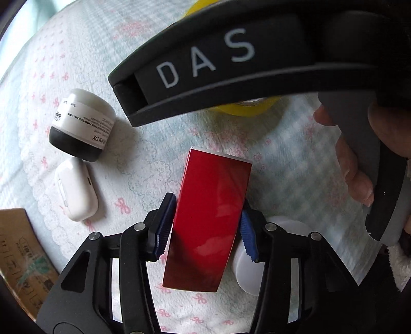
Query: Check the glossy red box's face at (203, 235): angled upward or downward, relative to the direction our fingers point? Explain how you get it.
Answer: Normal (right, down, forward): (0.10, -0.02, -0.99)
Fingers: (-0.01, -0.32, 0.95)
Result: up
